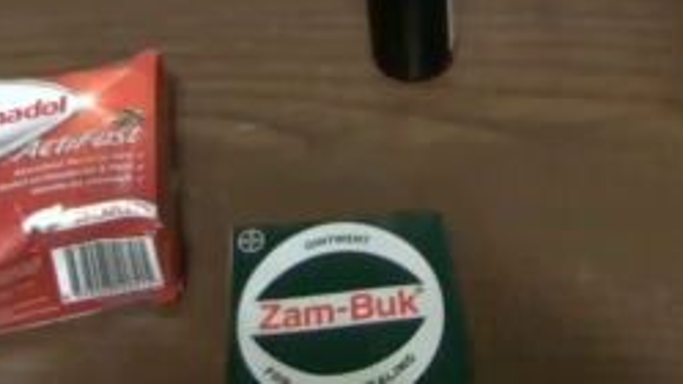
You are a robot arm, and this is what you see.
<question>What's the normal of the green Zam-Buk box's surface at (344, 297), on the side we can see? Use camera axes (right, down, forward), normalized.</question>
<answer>(-0.10, -0.63, -0.77)</answer>
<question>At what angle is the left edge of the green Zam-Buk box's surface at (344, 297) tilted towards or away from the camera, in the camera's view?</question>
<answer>Away by 7°.</answer>
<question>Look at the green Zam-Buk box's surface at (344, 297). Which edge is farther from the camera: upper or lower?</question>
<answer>Upper.</answer>
